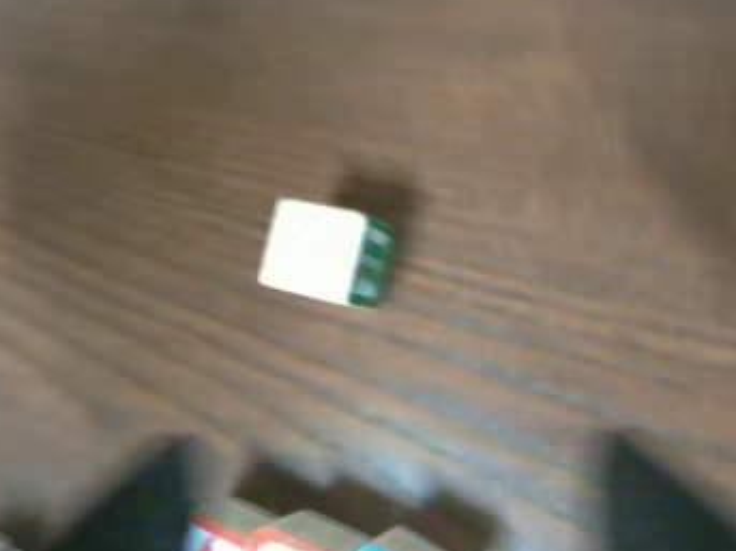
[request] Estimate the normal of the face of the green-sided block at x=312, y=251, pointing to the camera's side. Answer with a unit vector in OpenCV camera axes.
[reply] [-0.38, -0.10, -0.92]
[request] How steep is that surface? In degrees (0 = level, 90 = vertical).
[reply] 2 degrees.
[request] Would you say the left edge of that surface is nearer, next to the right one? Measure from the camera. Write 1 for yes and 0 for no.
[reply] 0
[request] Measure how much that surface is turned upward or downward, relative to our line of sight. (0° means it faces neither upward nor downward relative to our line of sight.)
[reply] 9 degrees up.
